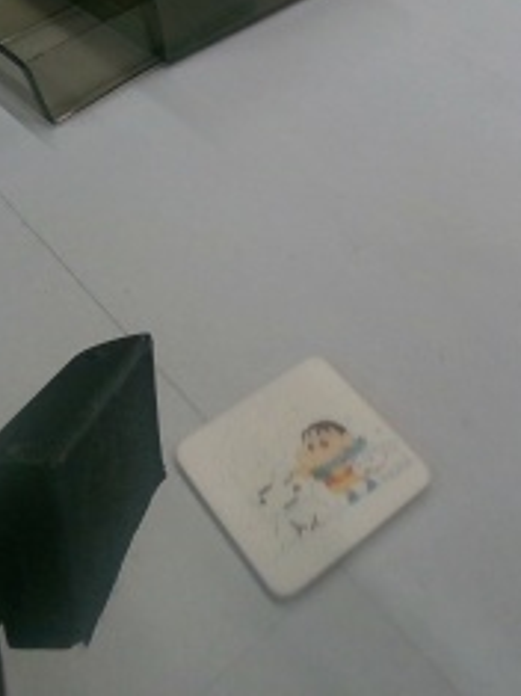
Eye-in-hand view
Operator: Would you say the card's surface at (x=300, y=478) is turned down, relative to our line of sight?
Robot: No.
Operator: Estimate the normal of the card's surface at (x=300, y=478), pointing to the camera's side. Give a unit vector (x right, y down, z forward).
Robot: x=-0.08, y=-0.55, z=-0.83
